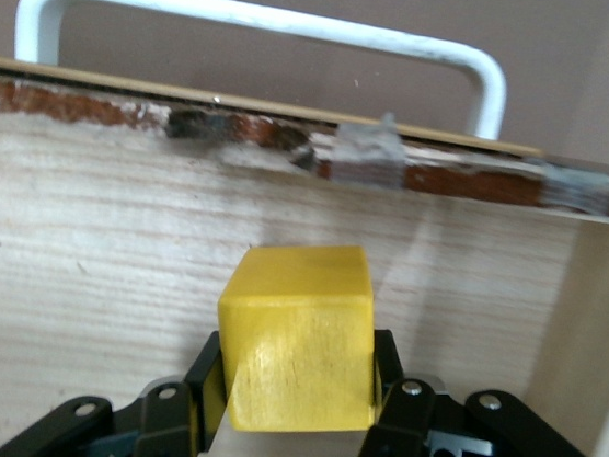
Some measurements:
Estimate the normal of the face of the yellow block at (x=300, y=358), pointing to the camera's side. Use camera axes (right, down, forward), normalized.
(-0.05, 0.24, -0.97)
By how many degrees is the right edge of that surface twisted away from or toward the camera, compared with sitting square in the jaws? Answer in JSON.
{"direction": "none", "degrees": 0}
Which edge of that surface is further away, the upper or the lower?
lower
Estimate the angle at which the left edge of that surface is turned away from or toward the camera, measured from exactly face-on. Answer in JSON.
{"direction": "away", "degrees": 4}
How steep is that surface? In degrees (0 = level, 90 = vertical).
10°
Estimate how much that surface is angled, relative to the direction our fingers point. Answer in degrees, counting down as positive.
3
